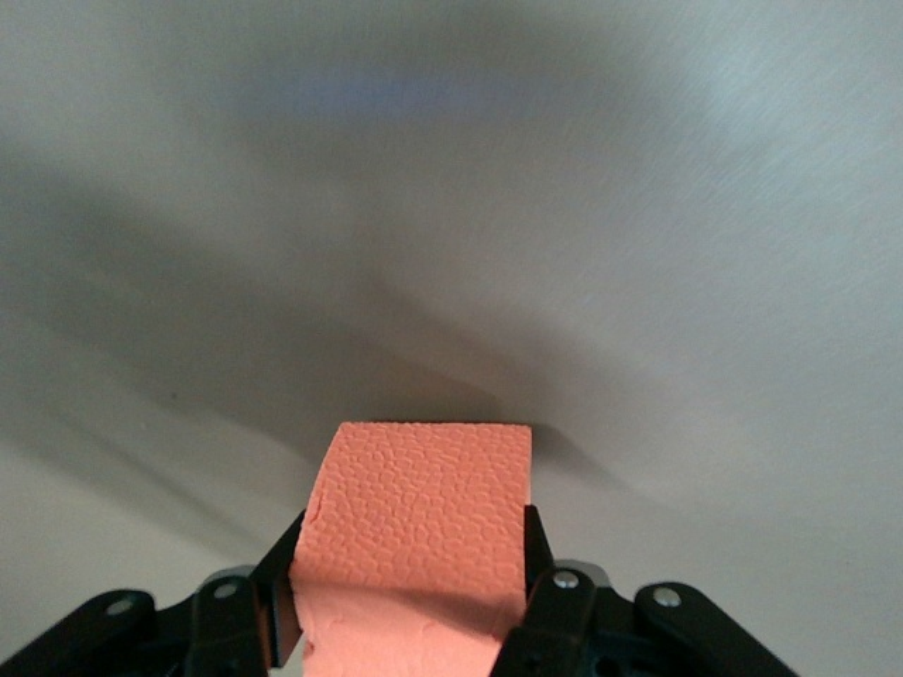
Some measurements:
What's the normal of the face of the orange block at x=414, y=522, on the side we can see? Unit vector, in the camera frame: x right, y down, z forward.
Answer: x=-0.01, y=-0.78, z=-0.63
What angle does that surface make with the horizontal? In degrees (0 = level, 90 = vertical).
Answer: 77°.
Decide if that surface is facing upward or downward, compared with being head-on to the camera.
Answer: Up.
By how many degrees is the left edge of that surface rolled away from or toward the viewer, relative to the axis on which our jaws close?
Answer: 0°.
